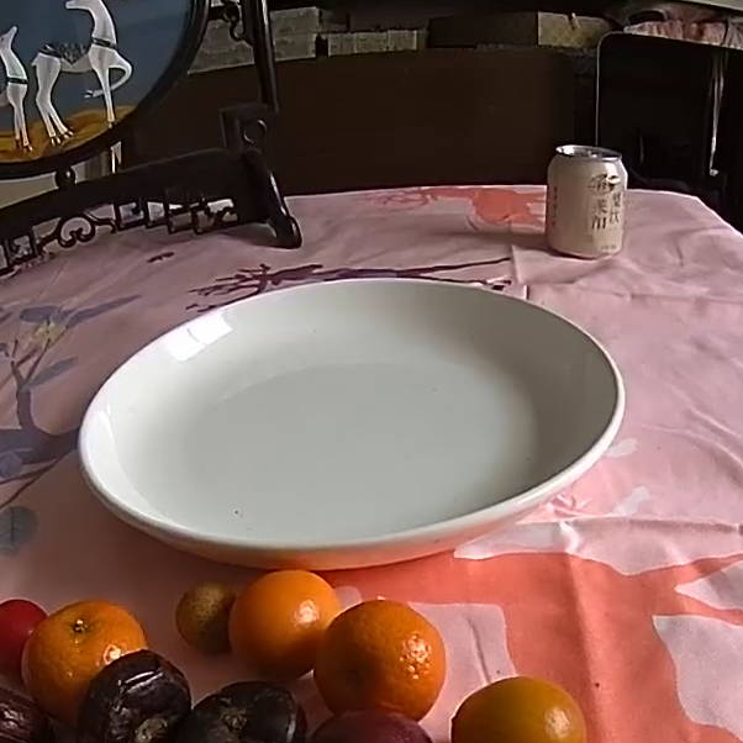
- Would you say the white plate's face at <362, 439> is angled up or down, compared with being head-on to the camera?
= Up.
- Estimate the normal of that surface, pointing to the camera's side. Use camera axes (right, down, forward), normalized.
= (-0.06, -0.88, -0.47)
